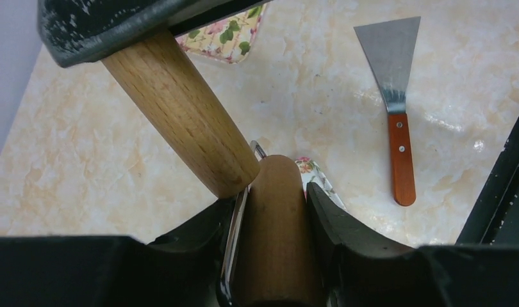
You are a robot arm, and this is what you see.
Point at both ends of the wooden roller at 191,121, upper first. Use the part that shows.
132,41 and 242,189

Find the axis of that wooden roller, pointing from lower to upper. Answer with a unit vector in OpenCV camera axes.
[-0.52, -0.78, -0.36]

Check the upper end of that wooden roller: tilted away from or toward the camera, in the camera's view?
Toward

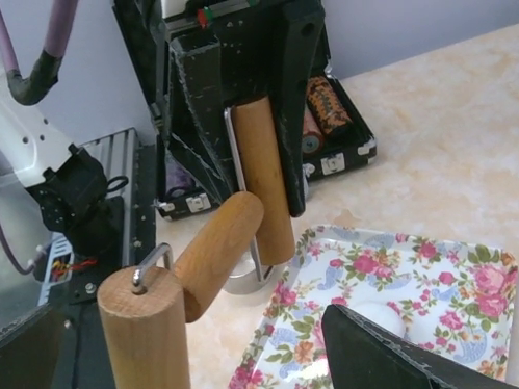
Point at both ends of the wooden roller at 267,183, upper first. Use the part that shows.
249,100 and 284,263

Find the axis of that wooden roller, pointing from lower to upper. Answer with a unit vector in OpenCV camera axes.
[-0.21, -0.91, -0.37]

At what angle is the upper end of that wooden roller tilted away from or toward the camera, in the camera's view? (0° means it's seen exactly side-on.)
21 degrees toward

